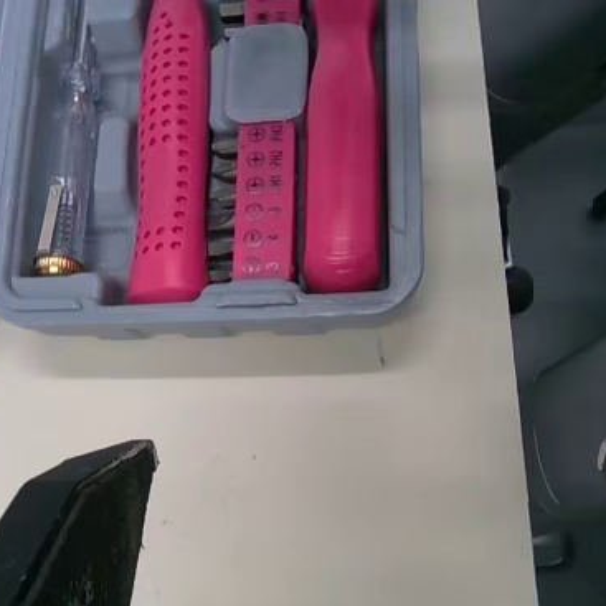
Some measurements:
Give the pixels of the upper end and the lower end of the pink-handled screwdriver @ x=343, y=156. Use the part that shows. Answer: x=345, y=0 and x=341, y=293
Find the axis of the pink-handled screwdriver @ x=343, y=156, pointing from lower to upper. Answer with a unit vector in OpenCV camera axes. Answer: (0.03, -0.94, 0.33)
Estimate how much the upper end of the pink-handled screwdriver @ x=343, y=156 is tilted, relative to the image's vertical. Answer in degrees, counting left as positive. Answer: -1
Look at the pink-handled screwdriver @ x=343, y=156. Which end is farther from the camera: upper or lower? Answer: Upper
